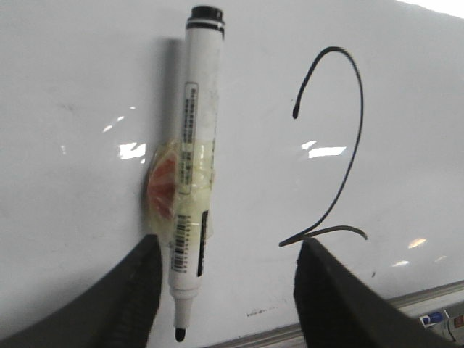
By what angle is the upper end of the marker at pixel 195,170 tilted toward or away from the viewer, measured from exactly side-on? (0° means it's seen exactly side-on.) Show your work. Ends: upper 207,6; lower 182,341
Axis, lower to upper (right, down, forward): [0.09, -0.98, -0.17]
Result: 12 degrees toward
